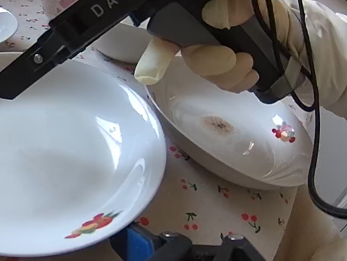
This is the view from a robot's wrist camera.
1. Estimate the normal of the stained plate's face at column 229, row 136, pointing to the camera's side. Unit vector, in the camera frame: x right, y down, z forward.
x=0.34, y=-0.76, z=-0.55
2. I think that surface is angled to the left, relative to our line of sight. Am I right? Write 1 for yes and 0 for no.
0
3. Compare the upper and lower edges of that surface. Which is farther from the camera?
The upper edge
